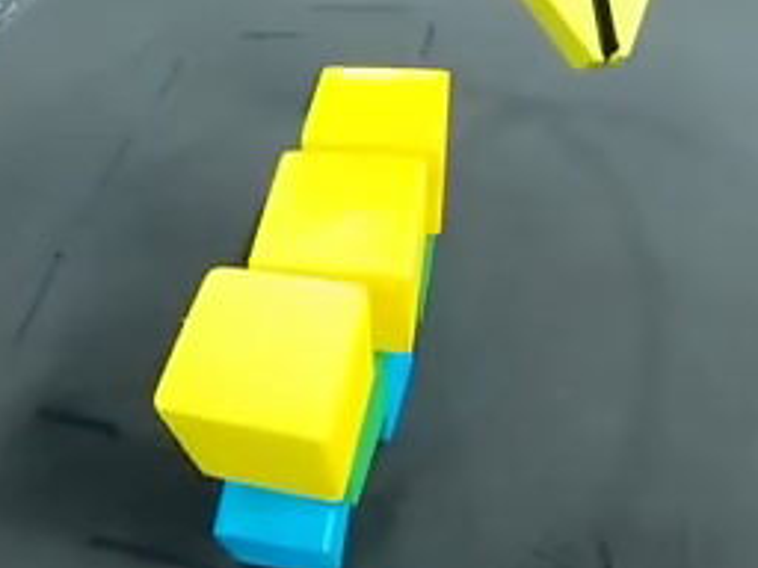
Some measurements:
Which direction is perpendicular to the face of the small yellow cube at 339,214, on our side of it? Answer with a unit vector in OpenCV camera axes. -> x=-0.05, y=-0.55, z=-0.83
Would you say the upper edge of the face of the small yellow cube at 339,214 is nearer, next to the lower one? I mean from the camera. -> No
